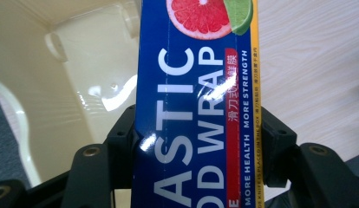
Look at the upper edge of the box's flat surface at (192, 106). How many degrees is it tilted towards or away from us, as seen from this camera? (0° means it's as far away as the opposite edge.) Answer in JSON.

{"direction": "away", "degrees": 7}

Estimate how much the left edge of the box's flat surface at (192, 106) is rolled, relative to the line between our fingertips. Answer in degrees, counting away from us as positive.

1

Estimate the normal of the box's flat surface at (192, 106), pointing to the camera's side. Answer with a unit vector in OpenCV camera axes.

x=0.00, y=-0.13, z=-0.99

